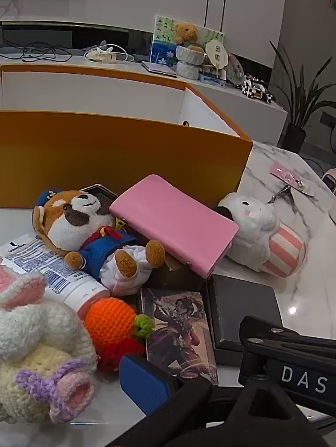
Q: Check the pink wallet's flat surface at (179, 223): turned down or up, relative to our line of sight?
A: up
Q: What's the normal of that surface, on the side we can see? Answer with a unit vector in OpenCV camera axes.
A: [0.20, -0.71, -0.67]
